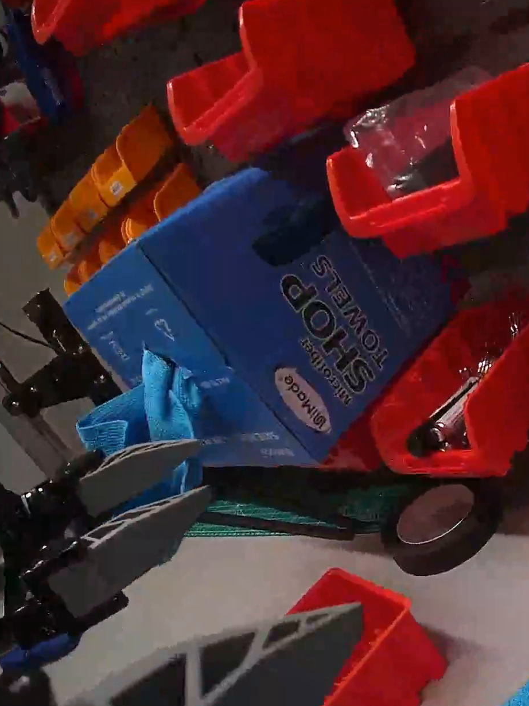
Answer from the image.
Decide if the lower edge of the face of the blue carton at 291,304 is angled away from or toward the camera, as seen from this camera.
toward the camera
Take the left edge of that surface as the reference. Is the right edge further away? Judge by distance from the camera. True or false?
true
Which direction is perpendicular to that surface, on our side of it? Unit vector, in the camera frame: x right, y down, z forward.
[0.49, -0.13, -0.86]
